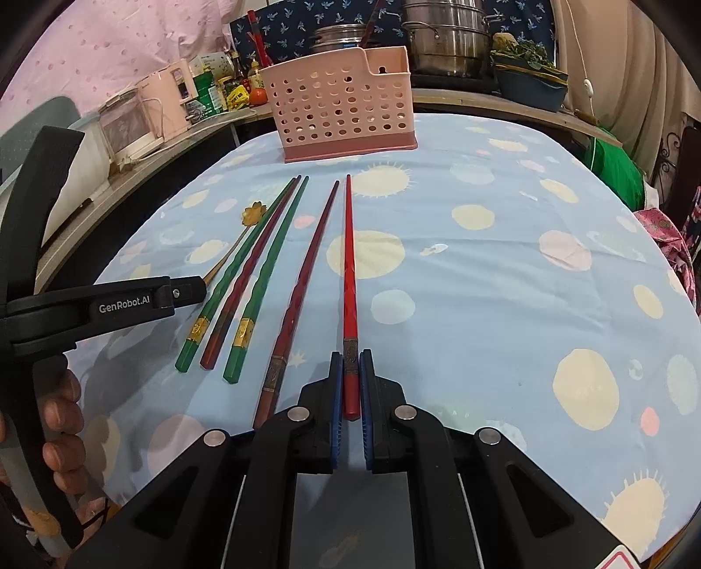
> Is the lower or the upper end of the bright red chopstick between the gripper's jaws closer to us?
Lower.
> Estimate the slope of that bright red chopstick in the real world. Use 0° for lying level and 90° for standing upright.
3°.
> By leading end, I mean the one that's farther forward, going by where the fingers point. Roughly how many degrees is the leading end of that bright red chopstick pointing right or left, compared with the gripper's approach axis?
Left by 1°.
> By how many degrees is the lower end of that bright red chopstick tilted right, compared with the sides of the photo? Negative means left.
1
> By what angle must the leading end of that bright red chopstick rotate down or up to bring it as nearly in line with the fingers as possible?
Turn it down by 31°.
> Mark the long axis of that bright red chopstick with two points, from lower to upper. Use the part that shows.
<352, 420> and <348, 174>
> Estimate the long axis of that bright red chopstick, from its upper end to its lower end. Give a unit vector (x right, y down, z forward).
(0.01, 0.69, -0.73)
